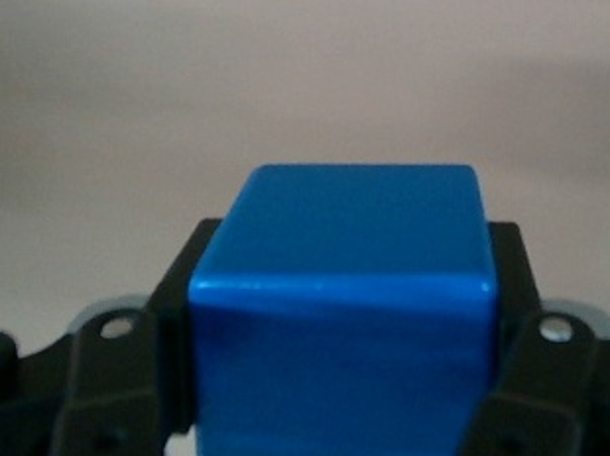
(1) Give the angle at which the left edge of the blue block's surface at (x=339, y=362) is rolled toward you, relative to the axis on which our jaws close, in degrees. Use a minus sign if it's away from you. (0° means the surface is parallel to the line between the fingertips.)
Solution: -1
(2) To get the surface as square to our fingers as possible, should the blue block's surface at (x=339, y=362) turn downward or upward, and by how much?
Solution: 0 deg.
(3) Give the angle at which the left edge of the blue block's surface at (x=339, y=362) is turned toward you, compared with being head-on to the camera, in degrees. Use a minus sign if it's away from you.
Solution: -6
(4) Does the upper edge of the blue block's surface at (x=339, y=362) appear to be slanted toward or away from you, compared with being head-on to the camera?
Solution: Toward me.
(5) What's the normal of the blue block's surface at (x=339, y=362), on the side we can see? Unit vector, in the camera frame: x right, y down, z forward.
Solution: [-0.13, 0.40, -0.91]
